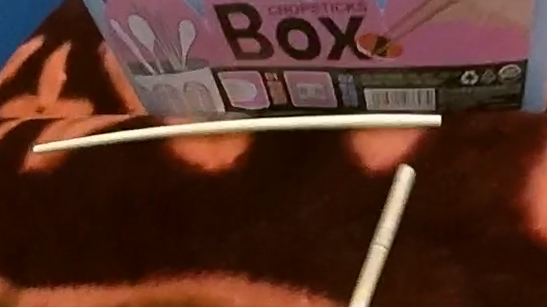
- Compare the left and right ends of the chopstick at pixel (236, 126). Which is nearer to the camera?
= right
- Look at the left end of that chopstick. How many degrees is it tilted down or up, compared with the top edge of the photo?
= down by 4°
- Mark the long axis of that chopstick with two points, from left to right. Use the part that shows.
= (32, 147) and (441, 120)
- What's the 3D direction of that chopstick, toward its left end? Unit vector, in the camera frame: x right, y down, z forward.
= [-0.94, 0.03, 0.34]
